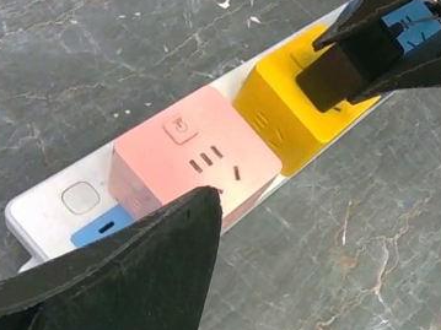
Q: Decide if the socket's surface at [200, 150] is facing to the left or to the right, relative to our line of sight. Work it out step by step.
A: Normal (right, down, forward): x=0.20, y=-0.35, z=-0.92
Result: To the right.
